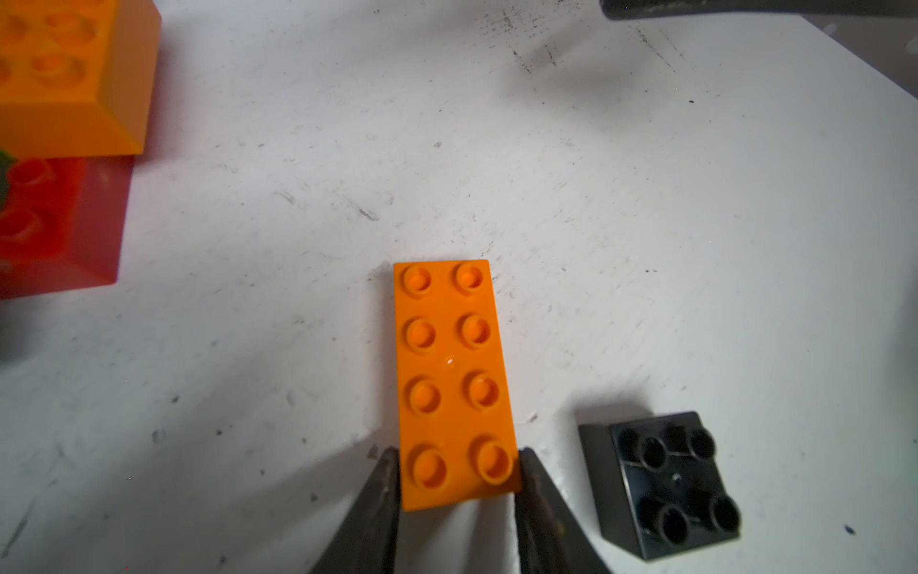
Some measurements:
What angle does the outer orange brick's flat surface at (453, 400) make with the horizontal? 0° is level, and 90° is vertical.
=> 4°
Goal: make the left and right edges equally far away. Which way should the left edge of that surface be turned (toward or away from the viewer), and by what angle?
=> Turn it away from the viewer by 5°
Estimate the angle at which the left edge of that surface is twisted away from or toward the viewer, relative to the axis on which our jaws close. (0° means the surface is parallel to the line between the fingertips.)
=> Toward by 6°
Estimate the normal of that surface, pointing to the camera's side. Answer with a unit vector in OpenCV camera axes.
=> (0.10, -0.37, -0.92)
